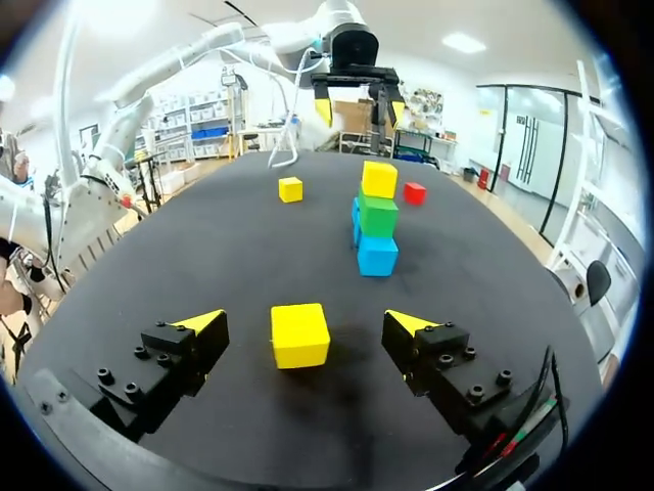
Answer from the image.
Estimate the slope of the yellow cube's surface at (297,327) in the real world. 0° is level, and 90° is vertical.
4°
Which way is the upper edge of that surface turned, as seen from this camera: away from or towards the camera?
away from the camera
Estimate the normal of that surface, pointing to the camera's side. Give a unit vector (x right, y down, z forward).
(0.09, -0.79, -0.61)
